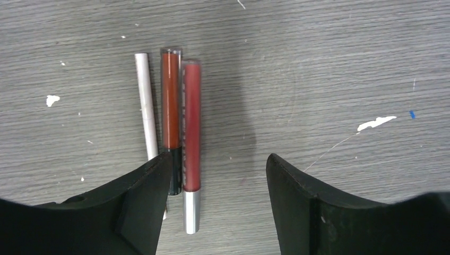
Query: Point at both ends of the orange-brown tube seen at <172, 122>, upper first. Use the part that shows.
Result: <167, 47> and <177, 194>
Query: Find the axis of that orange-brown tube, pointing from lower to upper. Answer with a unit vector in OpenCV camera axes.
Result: x=0.00, y=-0.96, z=-0.27
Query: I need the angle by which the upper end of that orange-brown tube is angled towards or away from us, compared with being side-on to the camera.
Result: 15 degrees towards
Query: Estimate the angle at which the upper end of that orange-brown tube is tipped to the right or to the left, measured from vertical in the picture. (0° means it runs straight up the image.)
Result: 4 degrees left
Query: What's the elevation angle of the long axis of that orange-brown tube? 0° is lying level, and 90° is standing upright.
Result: 2 degrees
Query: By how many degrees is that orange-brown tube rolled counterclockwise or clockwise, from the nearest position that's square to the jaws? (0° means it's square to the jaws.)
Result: 0 degrees
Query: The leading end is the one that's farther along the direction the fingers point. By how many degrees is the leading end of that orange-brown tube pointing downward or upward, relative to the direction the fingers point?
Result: 56 degrees up
